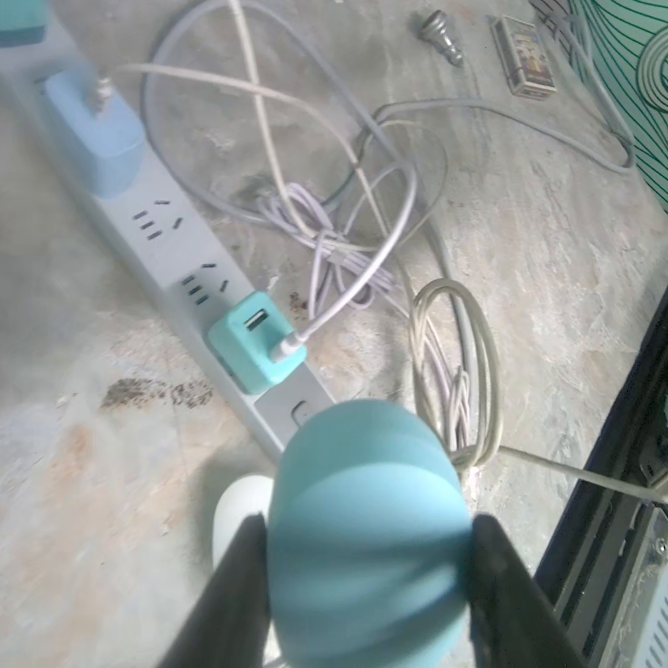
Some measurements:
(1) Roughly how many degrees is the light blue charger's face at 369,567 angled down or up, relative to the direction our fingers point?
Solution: up by 23 degrees
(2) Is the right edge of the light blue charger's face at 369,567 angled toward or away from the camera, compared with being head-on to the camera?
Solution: away
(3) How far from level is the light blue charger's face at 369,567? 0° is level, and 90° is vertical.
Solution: 30 degrees
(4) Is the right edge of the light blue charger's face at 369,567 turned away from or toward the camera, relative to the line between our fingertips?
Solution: away
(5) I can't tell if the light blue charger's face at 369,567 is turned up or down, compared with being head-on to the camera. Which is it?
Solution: down
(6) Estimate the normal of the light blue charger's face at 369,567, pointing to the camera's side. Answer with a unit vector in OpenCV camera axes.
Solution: x=0.08, y=0.18, z=-0.98
